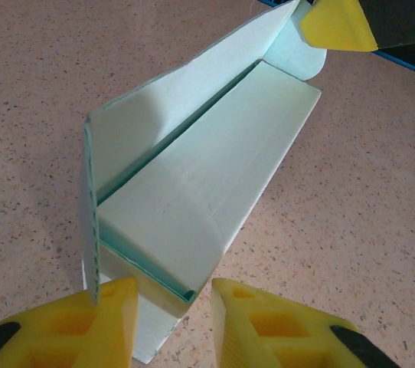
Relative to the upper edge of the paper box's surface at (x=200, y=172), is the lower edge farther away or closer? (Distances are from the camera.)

Closer

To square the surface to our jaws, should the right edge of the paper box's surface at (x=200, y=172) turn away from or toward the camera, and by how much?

Turn it toward the camera by 16°

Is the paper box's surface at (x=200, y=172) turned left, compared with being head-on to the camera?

No

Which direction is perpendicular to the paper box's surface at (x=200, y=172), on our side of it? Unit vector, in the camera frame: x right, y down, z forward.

x=0.36, y=-0.56, z=-0.75

